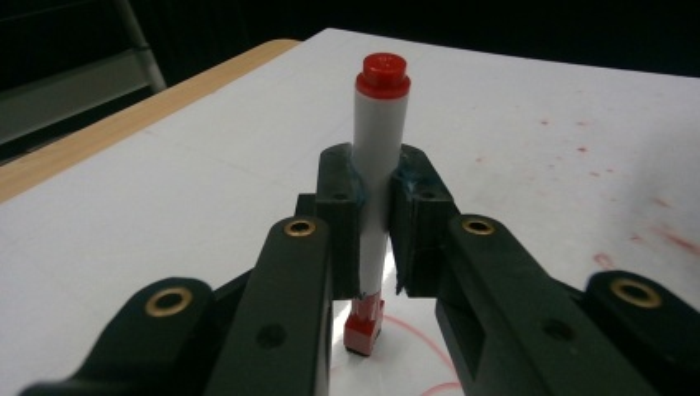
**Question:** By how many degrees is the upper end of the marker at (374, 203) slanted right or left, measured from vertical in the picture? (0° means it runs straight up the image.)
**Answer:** 4° right.

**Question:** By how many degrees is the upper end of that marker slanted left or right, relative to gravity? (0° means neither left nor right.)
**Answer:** 5° right.

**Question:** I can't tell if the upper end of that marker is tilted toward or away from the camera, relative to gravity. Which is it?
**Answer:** Away.

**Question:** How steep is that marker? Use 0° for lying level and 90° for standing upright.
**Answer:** 78°.

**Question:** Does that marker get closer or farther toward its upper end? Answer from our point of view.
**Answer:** Closer.

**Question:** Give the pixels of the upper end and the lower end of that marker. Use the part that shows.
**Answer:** (384, 53) and (363, 355)

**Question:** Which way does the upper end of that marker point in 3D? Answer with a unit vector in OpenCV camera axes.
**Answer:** [0.02, -0.85, -0.52]

